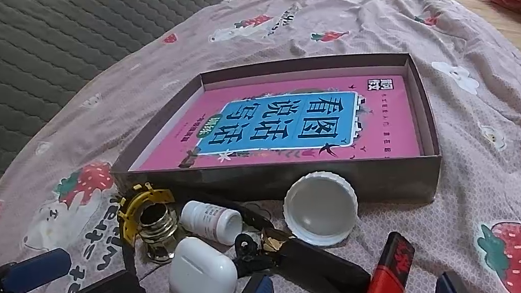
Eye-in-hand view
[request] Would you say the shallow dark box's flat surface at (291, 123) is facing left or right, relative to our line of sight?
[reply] left
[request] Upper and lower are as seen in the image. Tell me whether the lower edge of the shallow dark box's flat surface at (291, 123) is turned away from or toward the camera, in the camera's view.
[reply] toward
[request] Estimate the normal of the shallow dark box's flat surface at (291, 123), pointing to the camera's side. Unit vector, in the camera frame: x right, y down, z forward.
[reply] (-0.26, -0.81, -0.53)
